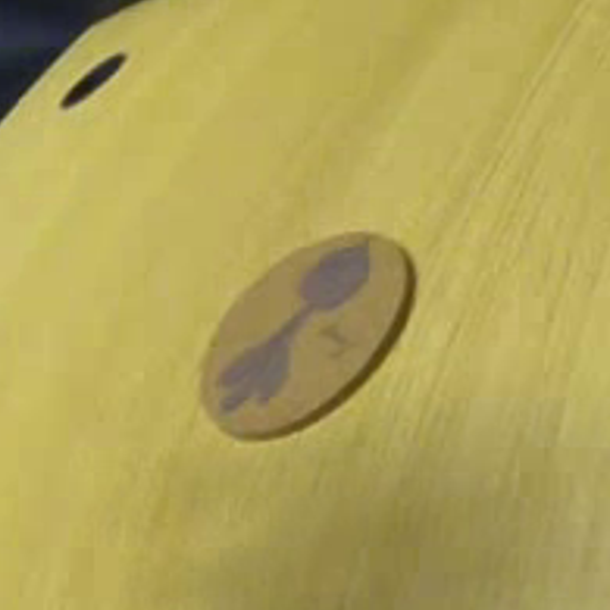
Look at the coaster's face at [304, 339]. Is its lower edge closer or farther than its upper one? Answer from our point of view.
closer
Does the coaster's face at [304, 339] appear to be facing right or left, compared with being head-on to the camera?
left
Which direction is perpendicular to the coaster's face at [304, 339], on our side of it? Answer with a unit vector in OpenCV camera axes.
x=-0.55, y=-0.59, z=-0.59
